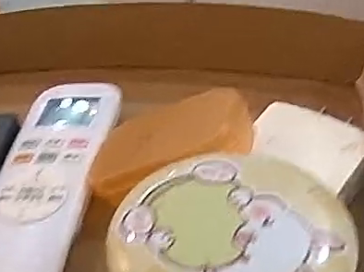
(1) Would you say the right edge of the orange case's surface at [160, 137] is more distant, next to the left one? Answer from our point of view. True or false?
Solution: False.
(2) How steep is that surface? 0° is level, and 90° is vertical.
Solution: 27 deg.
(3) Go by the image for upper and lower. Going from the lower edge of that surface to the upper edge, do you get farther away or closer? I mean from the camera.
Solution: Farther away.
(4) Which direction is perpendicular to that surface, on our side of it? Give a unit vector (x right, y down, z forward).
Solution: x=-0.52, y=-0.68, z=-0.52
